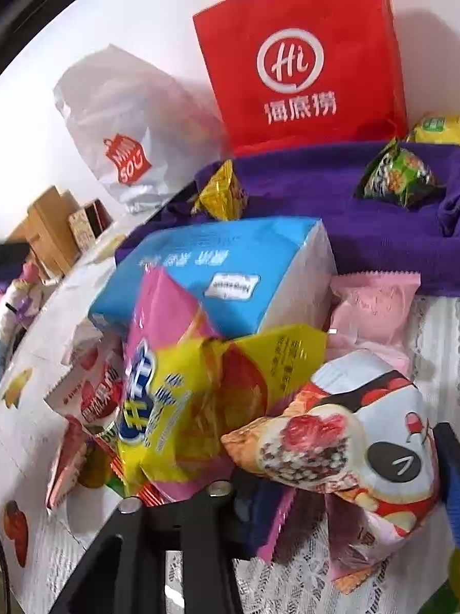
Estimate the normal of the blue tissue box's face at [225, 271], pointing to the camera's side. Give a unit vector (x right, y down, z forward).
(-0.42, -0.64, -0.65)

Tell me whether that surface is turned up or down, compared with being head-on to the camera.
Up.

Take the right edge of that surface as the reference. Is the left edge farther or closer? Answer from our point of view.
Farther.

